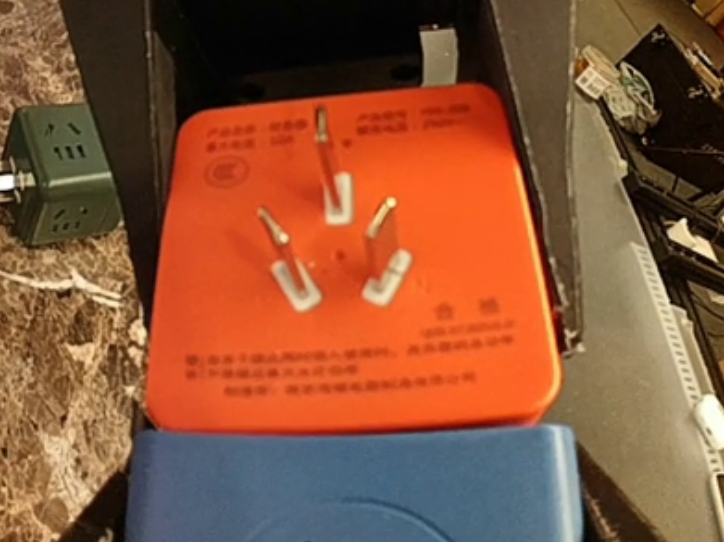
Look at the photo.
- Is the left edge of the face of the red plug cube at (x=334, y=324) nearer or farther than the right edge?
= farther
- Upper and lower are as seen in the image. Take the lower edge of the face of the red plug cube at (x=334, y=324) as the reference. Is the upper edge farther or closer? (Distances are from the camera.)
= farther
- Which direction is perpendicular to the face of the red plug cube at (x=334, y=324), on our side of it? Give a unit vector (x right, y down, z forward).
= (-0.10, -0.44, -0.89)
